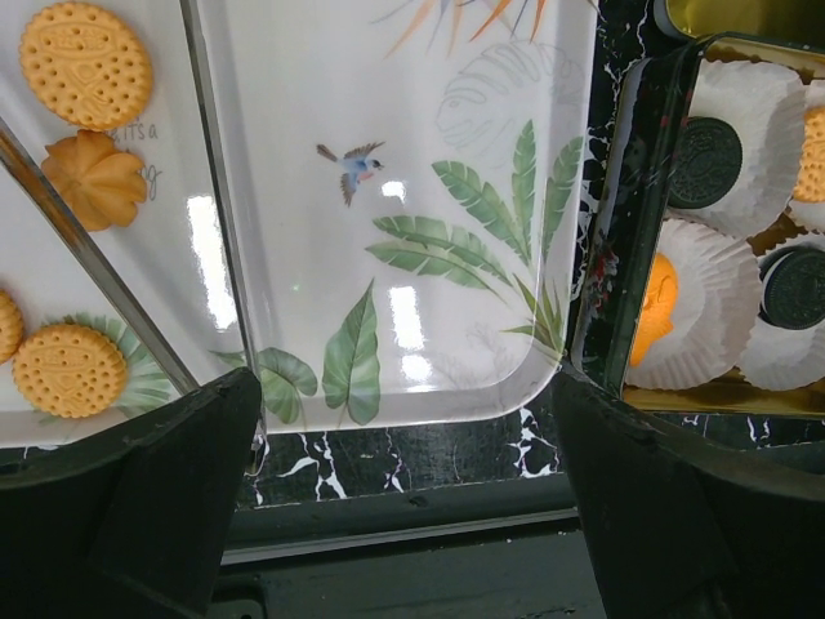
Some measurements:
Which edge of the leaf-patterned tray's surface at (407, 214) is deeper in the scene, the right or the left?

the right edge

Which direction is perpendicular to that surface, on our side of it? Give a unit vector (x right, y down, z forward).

x=0.16, y=0.27, z=-0.95

